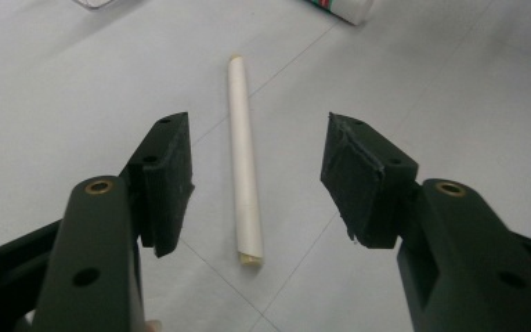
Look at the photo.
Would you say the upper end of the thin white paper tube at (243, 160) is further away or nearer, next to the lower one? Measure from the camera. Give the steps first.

Ends: upper (236, 55); lower (251, 264)
Axis, lower to upper (right, down, forward): (-0.10, -0.86, 0.50)
Result: Further away.

